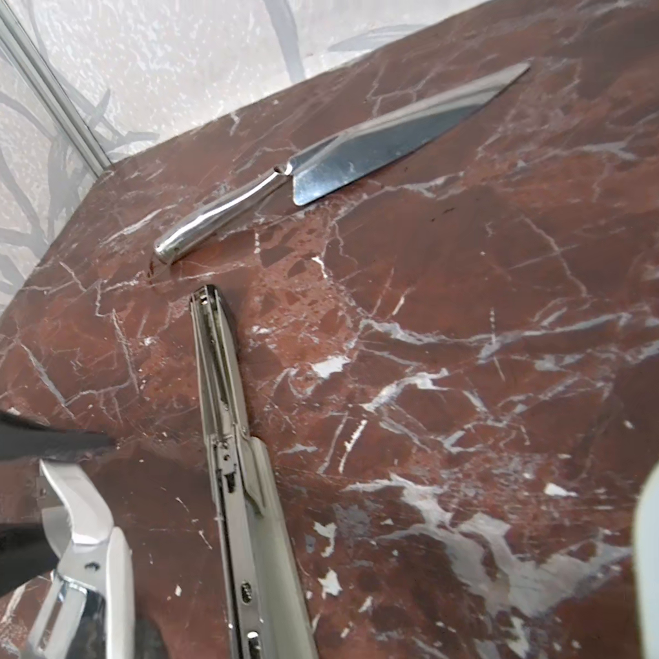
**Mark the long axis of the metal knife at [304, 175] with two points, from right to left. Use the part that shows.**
[529, 73] and [151, 244]

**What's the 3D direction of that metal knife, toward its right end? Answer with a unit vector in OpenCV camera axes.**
[0.97, -0.25, -0.06]

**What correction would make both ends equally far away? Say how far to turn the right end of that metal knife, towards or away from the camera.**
turn it away from the camera by 3 degrees

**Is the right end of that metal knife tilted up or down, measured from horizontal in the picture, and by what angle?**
up by 24 degrees

